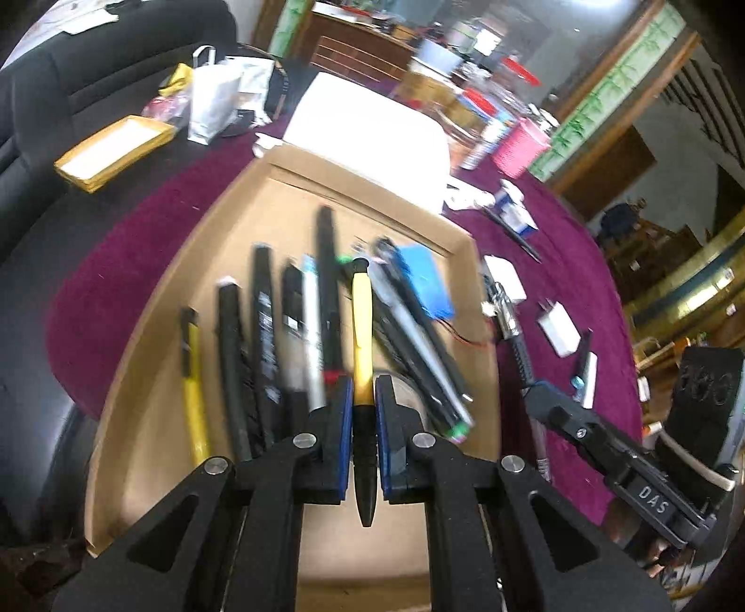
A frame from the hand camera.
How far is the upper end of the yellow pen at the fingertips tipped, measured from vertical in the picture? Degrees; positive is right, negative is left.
-1

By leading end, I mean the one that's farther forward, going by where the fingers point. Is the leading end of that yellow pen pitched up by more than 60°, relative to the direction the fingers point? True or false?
False.

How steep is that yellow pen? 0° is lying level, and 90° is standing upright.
0°.

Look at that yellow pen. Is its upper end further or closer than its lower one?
Further.

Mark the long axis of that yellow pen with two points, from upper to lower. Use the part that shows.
[360, 257] and [366, 526]

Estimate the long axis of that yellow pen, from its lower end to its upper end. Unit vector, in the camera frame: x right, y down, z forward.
x=-0.04, y=-0.86, z=0.51

